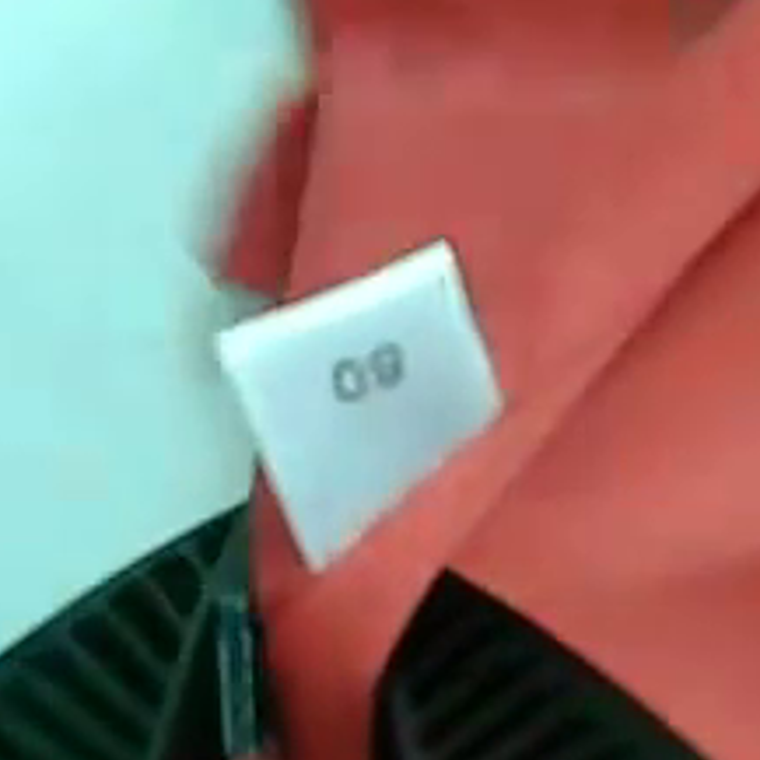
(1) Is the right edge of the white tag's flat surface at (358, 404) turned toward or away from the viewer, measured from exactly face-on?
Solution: Away from the viewer
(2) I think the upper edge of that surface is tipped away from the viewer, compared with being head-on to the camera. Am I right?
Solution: No
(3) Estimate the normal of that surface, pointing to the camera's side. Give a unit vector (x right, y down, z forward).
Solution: [0.18, 0.14, -0.97]
